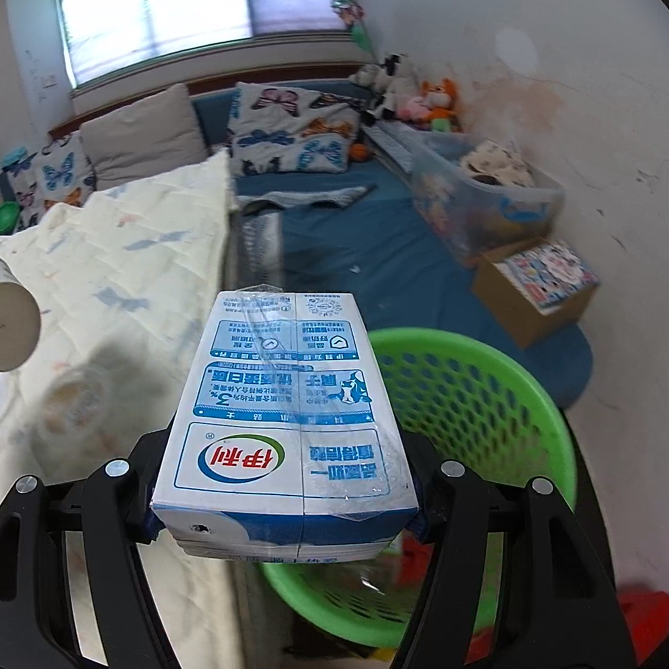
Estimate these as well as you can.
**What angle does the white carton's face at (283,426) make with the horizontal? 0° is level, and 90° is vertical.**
17°.

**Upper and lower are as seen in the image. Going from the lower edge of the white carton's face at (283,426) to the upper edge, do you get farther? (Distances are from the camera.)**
Yes.

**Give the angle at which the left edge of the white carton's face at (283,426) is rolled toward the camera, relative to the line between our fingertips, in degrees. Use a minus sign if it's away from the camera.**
1

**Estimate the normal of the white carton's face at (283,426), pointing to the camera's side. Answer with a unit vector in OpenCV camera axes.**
x=0.10, y=-0.82, z=-0.57

